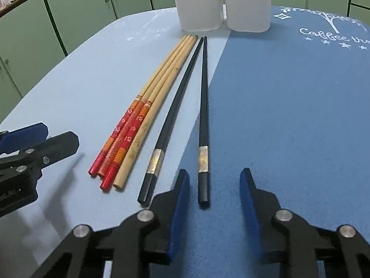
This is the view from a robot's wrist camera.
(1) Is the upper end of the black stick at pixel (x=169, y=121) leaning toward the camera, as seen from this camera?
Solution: no
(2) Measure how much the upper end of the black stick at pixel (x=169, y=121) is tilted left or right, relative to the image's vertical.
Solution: right by 20 degrees
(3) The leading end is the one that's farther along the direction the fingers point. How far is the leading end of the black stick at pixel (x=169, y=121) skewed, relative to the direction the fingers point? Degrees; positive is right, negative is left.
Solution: 7
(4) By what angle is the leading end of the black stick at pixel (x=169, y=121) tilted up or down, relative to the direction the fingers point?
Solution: up by 30 degrees
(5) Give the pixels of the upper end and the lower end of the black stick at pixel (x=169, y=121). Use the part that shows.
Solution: (x=202, y=37) and (x=142, y=206)
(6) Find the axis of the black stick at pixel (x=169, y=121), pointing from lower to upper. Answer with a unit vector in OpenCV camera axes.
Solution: x=0.20, y=-0.75, z=0.63
